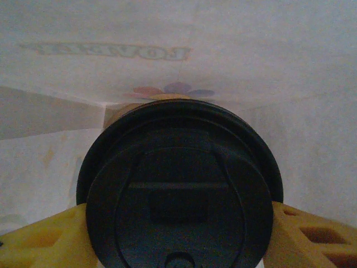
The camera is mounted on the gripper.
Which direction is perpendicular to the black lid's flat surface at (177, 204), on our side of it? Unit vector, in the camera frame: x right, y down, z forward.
(0.05, 0.18, -0.98)
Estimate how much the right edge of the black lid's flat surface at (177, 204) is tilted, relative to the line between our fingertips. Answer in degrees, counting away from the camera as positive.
3
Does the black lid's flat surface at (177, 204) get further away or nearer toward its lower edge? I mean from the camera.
further away
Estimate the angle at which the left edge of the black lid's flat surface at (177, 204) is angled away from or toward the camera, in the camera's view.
toward by 3 deg
